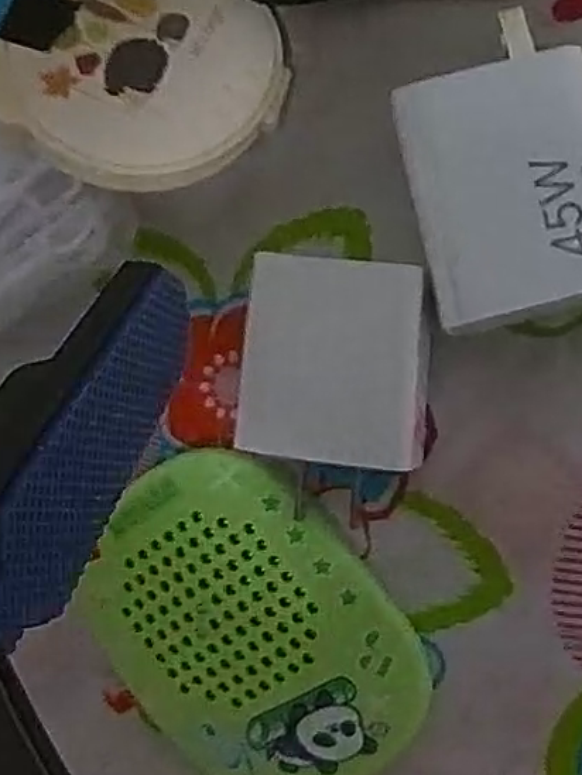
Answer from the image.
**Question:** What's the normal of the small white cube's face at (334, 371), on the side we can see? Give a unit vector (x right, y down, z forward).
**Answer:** x=-0.29, y=0.00, z=-0.96

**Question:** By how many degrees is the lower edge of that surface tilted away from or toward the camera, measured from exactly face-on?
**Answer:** 1° toward

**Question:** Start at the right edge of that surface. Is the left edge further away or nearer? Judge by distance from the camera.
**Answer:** further away

